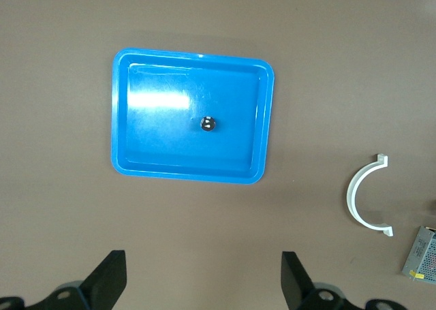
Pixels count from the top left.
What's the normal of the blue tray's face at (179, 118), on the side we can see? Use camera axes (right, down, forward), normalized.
(0.03, 0.12, -0.99)

